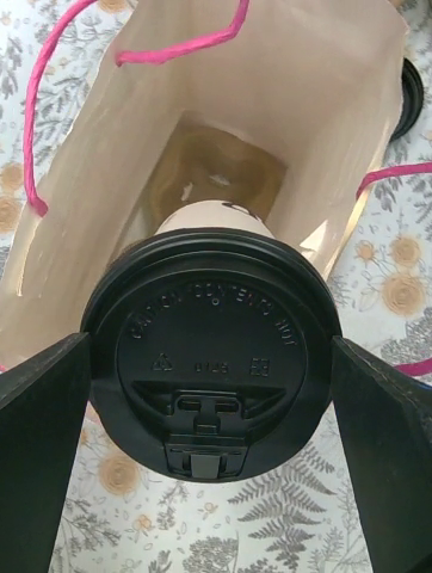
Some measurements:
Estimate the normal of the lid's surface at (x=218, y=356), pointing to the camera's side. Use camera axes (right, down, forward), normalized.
x=0.00, y=0.40, z=-0.92

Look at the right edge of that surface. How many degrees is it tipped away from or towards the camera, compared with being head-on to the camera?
0 deg

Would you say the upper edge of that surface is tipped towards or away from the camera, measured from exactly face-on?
towards the camera

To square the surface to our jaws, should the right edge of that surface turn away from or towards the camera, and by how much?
0 deg

